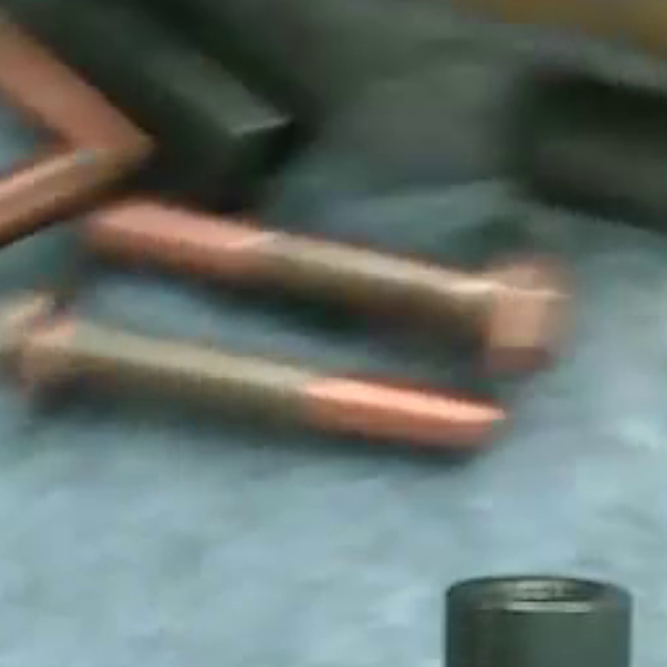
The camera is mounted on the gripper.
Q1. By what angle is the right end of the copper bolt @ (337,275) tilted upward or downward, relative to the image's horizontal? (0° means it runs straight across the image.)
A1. Down by 13°

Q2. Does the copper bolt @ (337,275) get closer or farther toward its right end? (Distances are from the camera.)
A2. Closer

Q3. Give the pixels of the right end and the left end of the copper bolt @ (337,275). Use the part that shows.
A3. (563,326) and (85,218)

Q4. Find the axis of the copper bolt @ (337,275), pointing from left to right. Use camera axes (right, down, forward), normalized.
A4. x=0.90, y=0.20, z=-0.38

